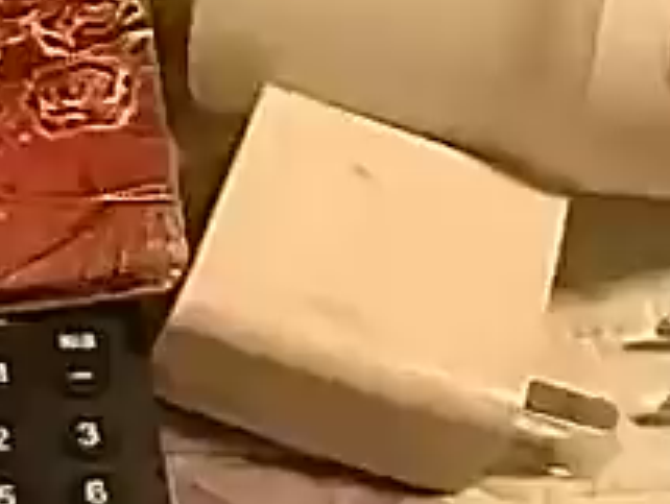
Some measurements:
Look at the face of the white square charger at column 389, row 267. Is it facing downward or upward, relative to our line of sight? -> upward
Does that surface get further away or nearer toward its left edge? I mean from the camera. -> nearer
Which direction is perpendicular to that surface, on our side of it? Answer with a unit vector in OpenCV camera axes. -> x=0.26, y=-0.51, z=-0.82
